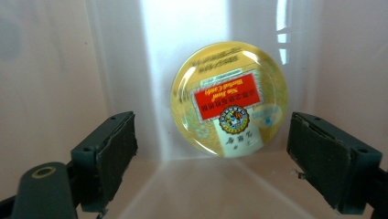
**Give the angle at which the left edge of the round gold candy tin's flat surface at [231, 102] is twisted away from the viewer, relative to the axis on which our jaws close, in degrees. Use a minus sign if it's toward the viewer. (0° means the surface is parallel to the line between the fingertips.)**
-1

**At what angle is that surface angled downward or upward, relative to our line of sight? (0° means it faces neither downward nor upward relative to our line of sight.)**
13° downward.

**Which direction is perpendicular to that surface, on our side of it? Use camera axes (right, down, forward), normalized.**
(0.02, 0.26, -0.97)

